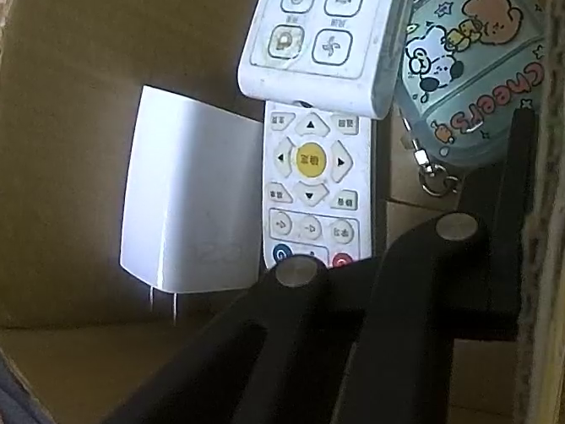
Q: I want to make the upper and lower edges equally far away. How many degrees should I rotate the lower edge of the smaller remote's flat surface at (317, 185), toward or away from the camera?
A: turn it 3 degrees toward the camera
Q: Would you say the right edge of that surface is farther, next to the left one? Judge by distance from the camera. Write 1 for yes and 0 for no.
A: 0
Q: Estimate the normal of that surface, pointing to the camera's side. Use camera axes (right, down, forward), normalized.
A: [-0.50, 0.09, -0.86]
